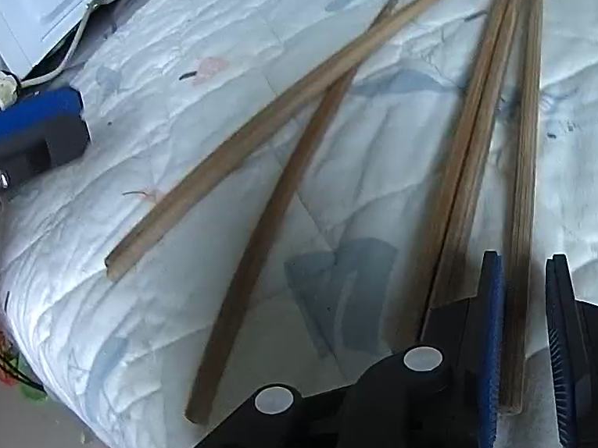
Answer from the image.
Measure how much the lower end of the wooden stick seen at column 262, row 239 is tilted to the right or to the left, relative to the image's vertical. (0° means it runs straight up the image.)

Left by 24 deg

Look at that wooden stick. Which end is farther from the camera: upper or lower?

Upper

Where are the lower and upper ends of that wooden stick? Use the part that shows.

column 195, row 423 and column 352, row 63

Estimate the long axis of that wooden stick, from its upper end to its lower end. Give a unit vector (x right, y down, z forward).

(-0.37, 0.81, -0.45)

